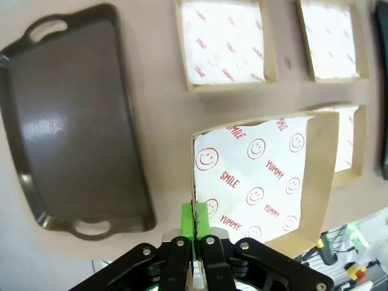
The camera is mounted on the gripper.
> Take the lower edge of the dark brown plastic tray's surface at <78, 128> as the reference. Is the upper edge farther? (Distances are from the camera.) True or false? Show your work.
Normal (right, down, forward): (0.00, 0.27, -0.96)
Result: False.
